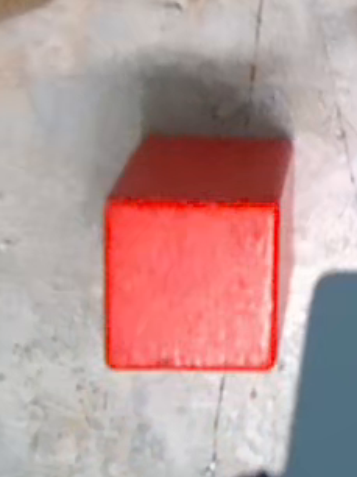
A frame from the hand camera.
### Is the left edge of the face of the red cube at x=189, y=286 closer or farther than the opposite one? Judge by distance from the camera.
Farther

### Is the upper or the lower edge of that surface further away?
Lower

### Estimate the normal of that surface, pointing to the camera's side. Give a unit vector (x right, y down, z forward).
x=-0.15, y=0.43, z=-0.89

